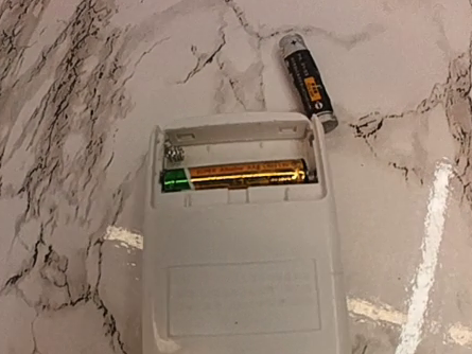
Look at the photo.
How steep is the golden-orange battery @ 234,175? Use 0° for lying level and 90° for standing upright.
4 degrees
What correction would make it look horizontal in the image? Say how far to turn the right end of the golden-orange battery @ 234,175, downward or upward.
Turn it 4 degrees downward
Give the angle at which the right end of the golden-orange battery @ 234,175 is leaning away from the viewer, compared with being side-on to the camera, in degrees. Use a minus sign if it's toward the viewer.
-2
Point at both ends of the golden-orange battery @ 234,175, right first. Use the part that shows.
307,171 and 162,182
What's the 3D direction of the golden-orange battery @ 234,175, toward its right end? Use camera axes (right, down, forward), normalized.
x=1.00, y=-0.07, z=-0.03
